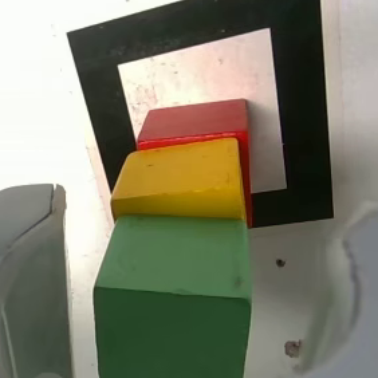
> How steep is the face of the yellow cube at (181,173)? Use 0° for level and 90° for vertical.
87 deg.
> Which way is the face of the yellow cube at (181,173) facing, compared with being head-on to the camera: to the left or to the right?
Left.
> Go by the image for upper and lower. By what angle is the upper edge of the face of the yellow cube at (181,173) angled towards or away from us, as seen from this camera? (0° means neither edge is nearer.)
63 deg away.
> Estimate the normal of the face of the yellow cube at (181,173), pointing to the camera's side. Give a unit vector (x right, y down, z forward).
[-0.11, -0.87, -0.48]
